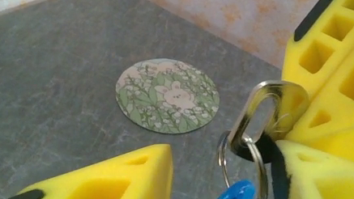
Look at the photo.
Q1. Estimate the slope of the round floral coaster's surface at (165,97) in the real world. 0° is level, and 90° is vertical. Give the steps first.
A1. Normal (right, down, forward): (0.17, -0.69, -0.70)
Up: (0.17, -0.69, -0.70)
Result: 0°

